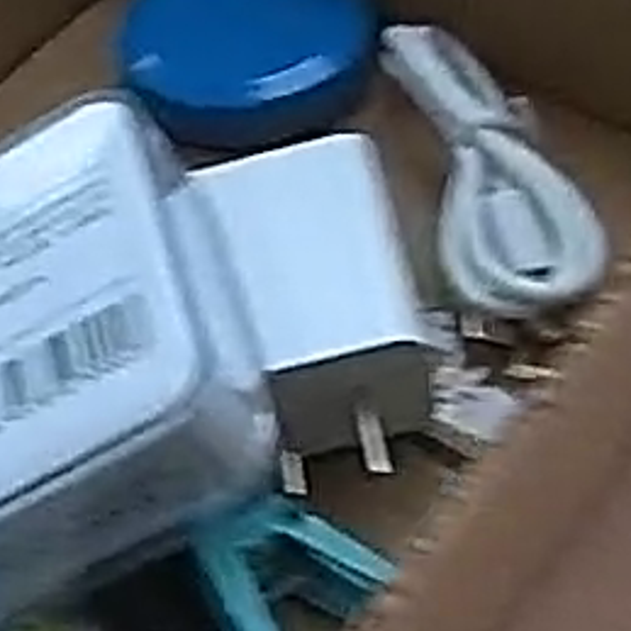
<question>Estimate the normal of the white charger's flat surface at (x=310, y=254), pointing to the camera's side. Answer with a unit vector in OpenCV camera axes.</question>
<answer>x=-0.15, y=-0.63, z=-0.76</answer>
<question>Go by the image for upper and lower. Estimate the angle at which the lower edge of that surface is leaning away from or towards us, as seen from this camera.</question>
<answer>towards by 42 degrees</answer>
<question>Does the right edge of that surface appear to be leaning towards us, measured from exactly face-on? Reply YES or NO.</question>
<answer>YES</answer>
